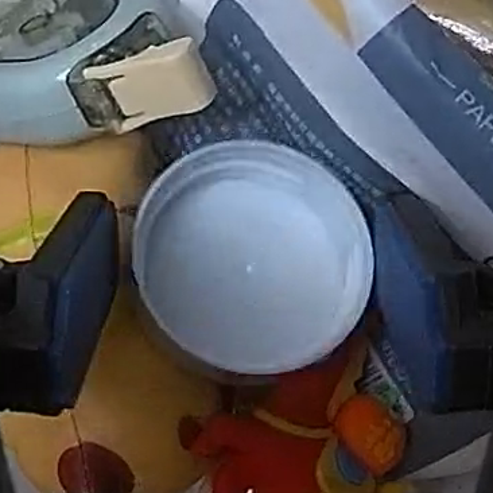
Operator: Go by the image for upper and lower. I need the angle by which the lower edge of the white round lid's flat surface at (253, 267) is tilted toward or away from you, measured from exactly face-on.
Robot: toward by 22°
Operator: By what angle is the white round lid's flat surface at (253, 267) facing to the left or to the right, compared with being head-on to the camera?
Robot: left by 3°
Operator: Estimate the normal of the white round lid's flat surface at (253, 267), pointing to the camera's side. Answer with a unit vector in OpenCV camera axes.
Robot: x=-0.06, y=-0.39, z=-0.92
